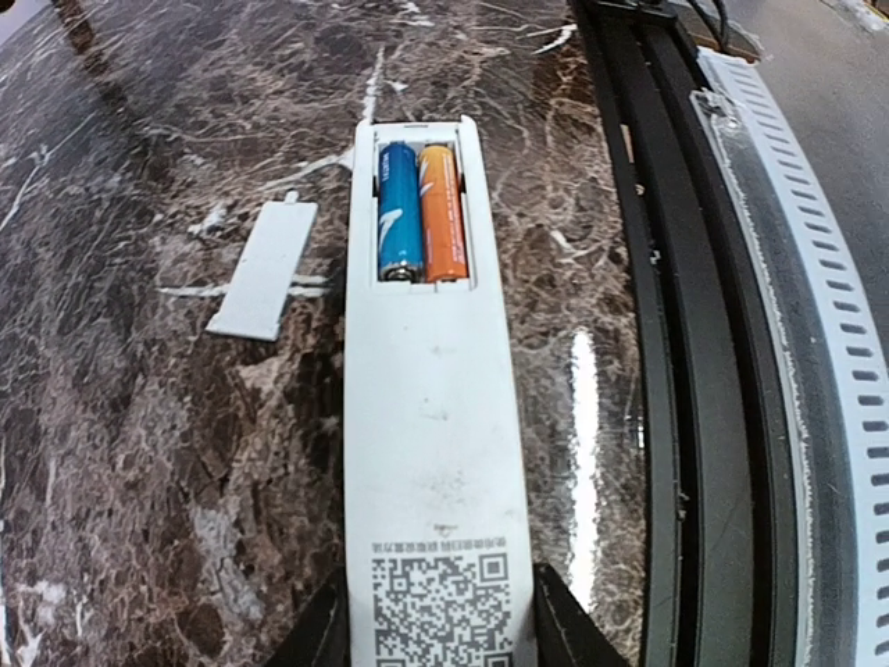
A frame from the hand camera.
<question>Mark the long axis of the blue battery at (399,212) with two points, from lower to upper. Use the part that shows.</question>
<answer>(400,282) and (399,143)</answer>
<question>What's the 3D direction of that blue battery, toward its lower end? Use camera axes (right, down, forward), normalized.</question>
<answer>x=0.05, y=0.90, z=-0.42</answer>
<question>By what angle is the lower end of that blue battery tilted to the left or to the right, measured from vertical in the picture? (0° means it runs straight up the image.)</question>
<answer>0 degrees.</answer>
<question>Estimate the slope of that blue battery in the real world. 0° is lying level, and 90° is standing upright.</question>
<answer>2 degrees.</answer>
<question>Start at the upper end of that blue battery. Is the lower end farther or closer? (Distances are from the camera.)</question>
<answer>Closer.</answer>
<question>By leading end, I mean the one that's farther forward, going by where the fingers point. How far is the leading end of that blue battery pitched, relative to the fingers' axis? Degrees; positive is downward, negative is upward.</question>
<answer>-41</answer>
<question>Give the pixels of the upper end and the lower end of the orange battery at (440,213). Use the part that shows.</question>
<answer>(435,146) and (445,280)</answer>
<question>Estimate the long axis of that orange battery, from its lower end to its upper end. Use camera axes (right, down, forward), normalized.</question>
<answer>x=-0.06, y=-0.90, z=0.43</answer>
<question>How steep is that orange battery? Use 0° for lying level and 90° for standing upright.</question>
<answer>1 degree.</answer>
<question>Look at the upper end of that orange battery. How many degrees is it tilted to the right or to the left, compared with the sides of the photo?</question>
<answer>4 degrees left.</answer>
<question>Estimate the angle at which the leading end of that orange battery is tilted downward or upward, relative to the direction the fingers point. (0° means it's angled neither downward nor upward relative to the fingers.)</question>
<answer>41 degrees up.</answer>
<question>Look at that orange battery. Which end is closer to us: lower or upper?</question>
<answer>Lower.</answer>
